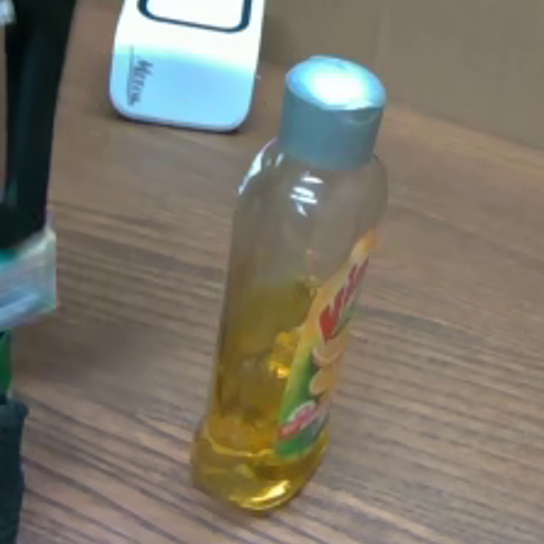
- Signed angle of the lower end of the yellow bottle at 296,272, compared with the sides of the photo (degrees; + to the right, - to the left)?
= -12
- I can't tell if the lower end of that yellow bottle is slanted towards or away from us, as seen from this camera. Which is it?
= away
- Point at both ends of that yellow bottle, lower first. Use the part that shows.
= 247,508 and 341,59
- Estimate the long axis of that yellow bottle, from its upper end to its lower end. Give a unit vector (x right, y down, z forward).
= (-0.15, 0.84, 0.52)
